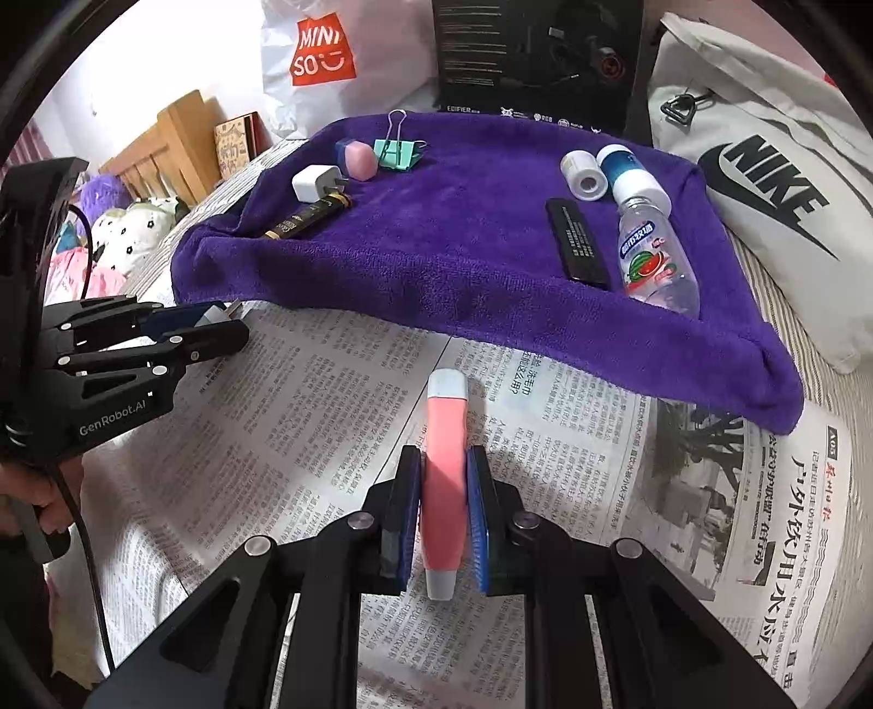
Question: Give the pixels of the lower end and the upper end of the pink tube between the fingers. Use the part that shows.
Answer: (441, 600) and (448, 368)

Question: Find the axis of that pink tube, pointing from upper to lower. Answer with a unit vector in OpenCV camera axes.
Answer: [-0.04, 0.85, -0.52]

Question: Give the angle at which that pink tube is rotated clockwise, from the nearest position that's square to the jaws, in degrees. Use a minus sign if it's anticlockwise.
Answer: 2

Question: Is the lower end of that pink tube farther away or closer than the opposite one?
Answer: closer

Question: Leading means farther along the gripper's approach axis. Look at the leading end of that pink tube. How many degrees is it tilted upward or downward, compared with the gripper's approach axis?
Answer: 47° up

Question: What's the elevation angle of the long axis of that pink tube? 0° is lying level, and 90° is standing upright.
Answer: 0°

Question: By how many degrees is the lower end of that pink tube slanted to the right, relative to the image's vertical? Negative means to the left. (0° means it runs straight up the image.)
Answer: -2

